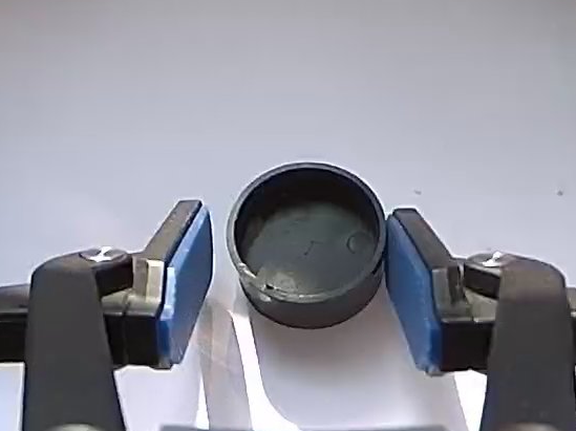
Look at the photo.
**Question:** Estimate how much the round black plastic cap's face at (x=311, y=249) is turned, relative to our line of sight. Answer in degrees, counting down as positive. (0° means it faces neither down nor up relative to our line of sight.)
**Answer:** -24

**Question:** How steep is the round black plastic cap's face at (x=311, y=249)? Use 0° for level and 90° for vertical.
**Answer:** 2 degrees

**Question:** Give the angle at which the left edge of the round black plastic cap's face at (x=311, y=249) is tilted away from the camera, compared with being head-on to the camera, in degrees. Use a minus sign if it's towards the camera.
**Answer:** 6

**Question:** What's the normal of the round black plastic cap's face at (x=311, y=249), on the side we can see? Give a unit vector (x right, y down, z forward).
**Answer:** (-0.12, -0.45, -0.89)

